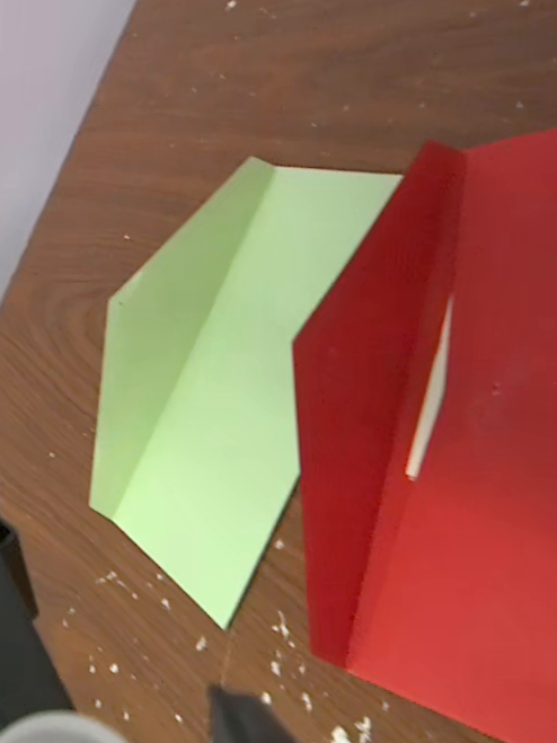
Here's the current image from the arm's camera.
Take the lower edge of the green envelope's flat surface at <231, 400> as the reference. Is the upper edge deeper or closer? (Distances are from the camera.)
deeper
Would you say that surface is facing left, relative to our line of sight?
yes
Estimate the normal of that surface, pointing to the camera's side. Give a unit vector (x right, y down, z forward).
(-0.60, -0.37, -0.71)
